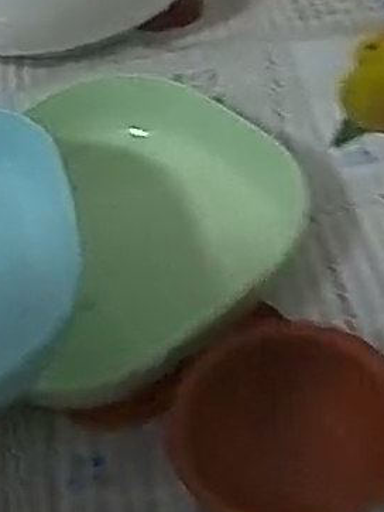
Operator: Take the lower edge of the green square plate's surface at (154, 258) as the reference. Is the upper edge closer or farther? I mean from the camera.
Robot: farther
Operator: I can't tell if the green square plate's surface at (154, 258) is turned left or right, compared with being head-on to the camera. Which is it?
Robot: left
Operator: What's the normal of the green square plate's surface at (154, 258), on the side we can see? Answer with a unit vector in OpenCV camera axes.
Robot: [-0.12, -0.66, -0.74]
